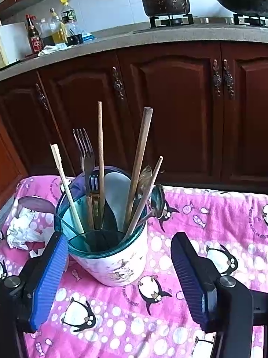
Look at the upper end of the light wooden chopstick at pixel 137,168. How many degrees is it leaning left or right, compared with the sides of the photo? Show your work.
Ends: upper 149,107; lower 124,228
Result: 11 degrees right

